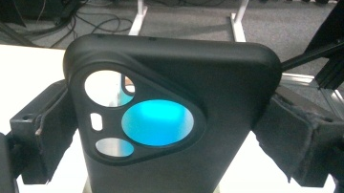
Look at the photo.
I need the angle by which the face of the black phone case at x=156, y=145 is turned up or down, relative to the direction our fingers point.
13° down.
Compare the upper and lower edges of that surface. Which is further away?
Lower.
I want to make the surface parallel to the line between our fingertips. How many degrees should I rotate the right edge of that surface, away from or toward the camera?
Turn it 2° away from the camera.
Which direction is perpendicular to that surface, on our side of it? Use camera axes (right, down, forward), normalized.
(0.09, 0.58, -0.81)
